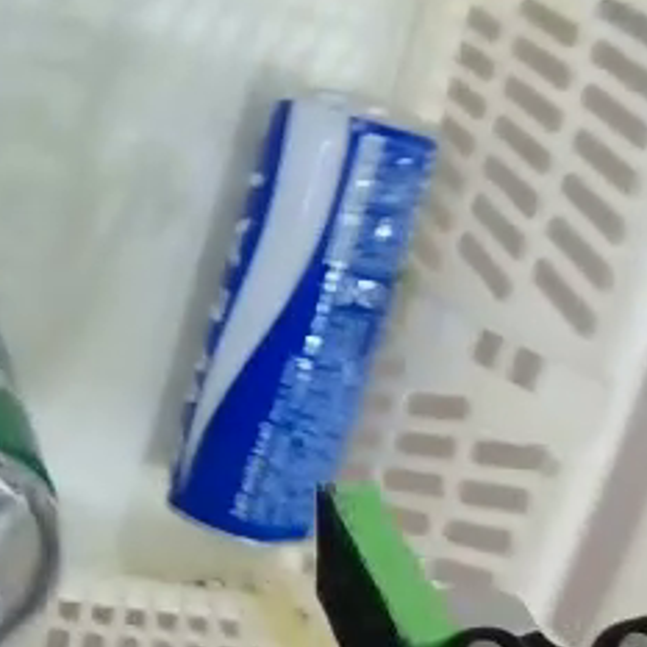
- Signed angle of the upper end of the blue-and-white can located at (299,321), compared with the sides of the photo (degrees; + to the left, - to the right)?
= -18
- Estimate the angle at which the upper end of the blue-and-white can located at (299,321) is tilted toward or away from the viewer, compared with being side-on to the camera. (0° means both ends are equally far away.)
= toward the viewer by 7°
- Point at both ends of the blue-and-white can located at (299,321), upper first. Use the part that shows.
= (365,106) and (225,533)
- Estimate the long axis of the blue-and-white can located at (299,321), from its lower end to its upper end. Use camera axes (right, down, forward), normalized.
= [0.31, -0.94, -0.12]
